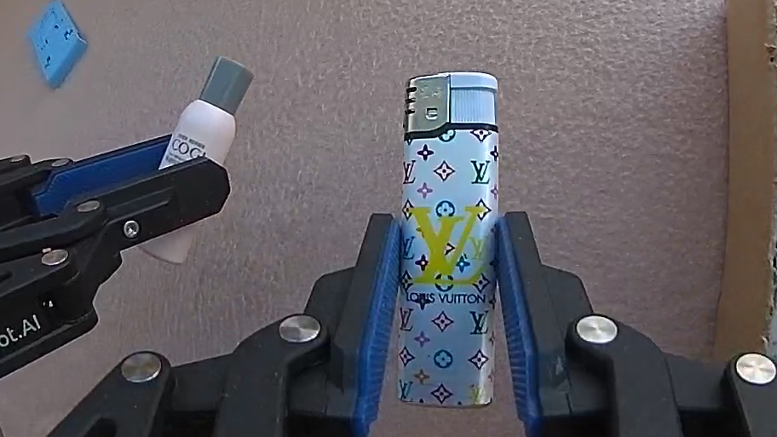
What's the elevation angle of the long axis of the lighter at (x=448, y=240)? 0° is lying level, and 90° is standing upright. 8°
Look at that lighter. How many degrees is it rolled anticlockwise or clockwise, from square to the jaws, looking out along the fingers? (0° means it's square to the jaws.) clockwise by 1°
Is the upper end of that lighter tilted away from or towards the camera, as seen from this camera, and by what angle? 0°
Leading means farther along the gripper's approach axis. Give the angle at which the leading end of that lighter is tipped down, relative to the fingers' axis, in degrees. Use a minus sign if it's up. -59
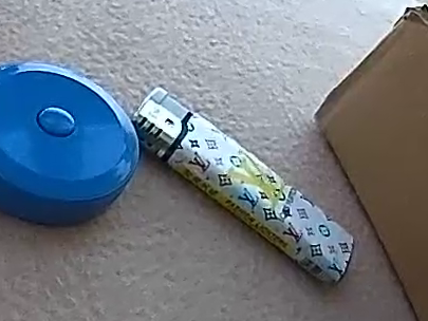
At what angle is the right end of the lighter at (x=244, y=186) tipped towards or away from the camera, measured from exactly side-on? away by 7°
